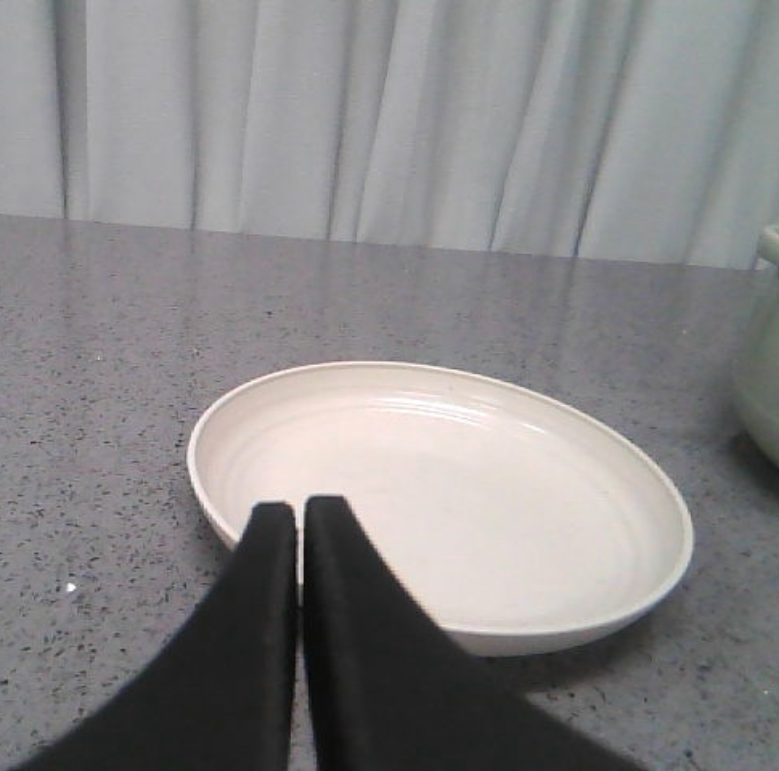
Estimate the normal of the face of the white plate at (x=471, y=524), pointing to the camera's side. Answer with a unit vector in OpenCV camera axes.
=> [0.13, -0.89, -0.43]
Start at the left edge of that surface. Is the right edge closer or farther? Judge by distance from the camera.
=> farther
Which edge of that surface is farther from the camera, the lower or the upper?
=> upper
